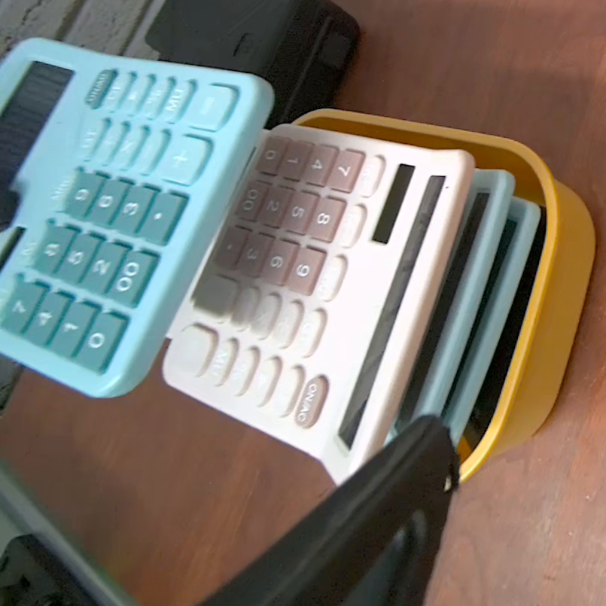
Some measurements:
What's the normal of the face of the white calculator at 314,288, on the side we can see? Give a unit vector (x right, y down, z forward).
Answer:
[-0.79, -0.16, -0.60]
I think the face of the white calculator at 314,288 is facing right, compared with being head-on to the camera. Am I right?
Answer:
No.
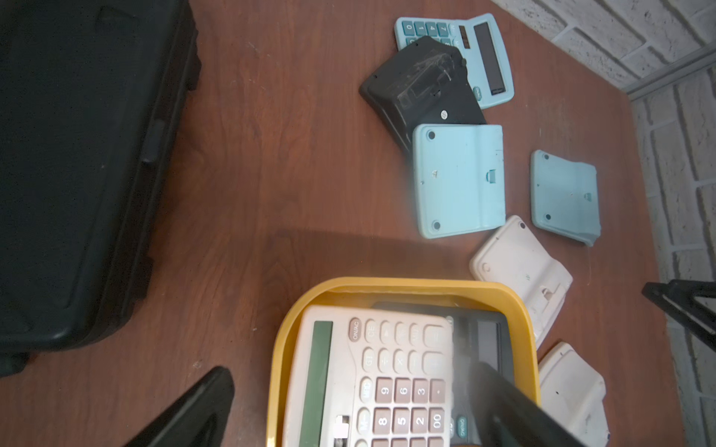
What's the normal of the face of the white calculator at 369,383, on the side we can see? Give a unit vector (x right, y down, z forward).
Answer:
[0.38, -0.21, -0.90]
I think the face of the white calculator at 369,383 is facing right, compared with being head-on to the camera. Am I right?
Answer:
Yes.
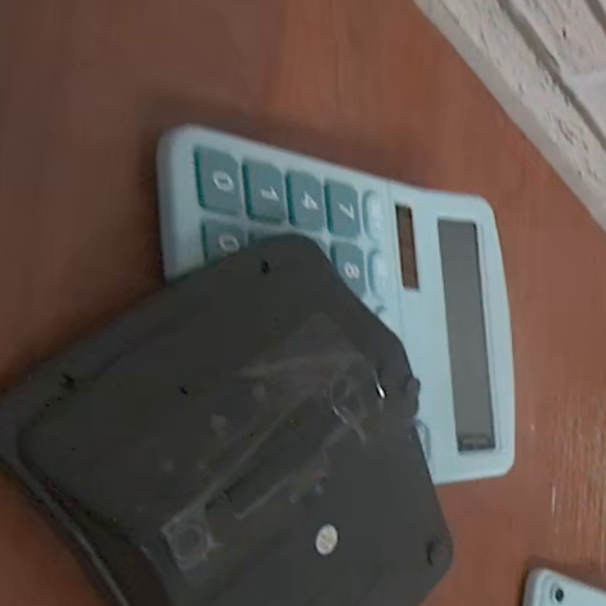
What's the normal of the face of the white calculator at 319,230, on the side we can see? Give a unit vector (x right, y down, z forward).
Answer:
[0.63, -0.15, -0.76]
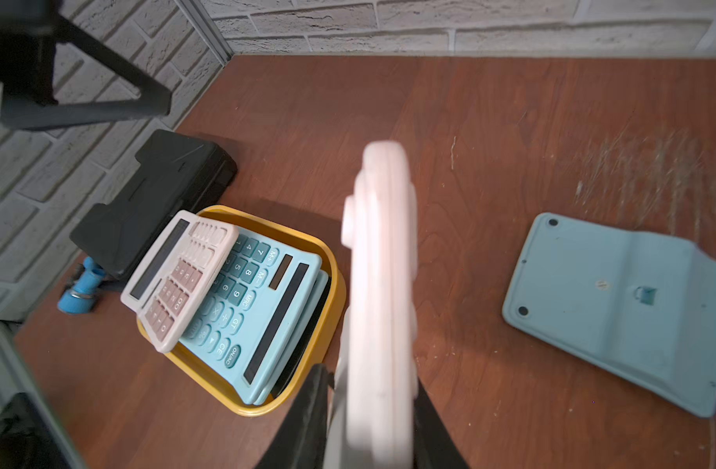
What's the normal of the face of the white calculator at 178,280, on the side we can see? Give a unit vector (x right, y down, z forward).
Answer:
[-0.51, -0.47, -0.72]
